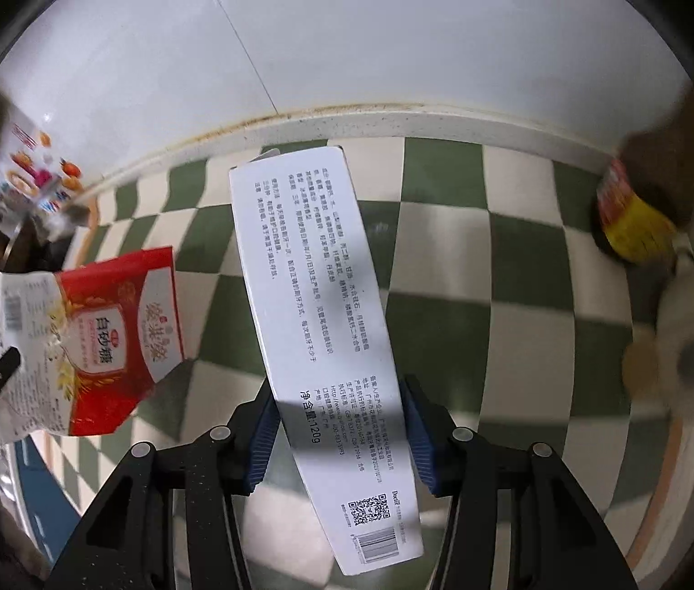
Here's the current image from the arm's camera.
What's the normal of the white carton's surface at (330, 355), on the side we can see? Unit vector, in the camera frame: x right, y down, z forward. x=0.11, y=-0.02, z=-0.99
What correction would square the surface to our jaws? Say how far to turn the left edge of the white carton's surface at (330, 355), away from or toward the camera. turn it away from the camera by 5°
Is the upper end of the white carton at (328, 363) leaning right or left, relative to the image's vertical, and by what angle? left by 14°
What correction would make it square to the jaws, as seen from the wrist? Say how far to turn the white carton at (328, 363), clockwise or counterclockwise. turn it clockwise by 13°
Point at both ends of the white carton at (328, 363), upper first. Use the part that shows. (282, 154) and (383, 567)
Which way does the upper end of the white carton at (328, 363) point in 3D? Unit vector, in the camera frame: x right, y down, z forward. x=-0.22, y=-0.98, z=-0.01
